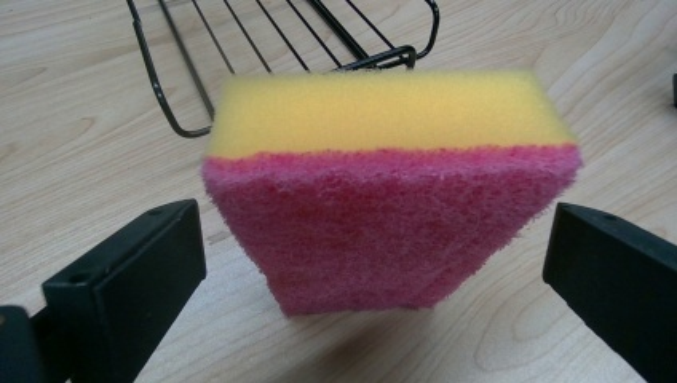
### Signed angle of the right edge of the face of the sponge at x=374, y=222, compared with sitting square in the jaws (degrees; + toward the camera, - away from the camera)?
-3

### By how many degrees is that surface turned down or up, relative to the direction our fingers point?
42 degrees down.

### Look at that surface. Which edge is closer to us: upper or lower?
Upper.

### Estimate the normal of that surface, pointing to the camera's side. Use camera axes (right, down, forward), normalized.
x=0.06, y=0.86, z=-0.51

